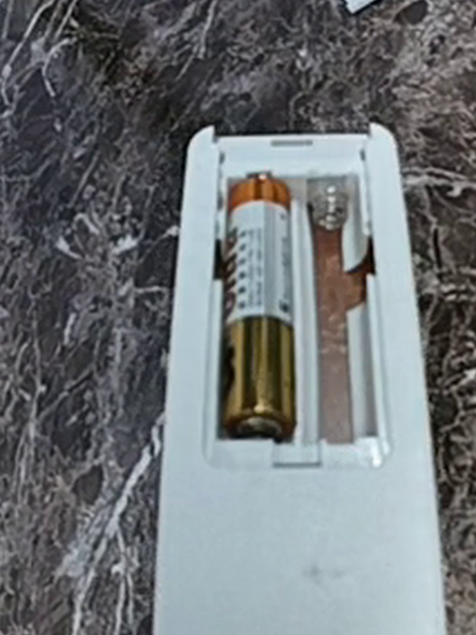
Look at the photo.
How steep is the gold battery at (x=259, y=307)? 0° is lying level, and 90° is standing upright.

3 degrees

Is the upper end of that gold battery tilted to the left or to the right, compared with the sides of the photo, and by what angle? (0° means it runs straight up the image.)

Left by 1 degree

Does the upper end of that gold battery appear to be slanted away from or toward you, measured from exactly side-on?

Away

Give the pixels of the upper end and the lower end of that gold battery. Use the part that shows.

(x=258, y=175) and (x=261, y=439)

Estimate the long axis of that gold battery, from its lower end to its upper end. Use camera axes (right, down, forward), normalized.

x=0.00, y=-0.84, z=0.53

